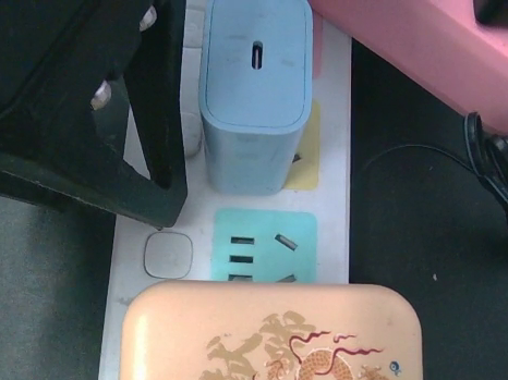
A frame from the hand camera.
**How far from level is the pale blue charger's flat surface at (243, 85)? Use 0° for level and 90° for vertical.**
0 deg

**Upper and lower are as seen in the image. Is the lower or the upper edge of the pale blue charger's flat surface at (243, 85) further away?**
upper

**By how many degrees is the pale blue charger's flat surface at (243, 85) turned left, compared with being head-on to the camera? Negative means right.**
-3

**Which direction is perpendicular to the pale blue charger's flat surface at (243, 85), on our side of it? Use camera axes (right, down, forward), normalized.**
x=0.06, y=-0.33, z=-0.94

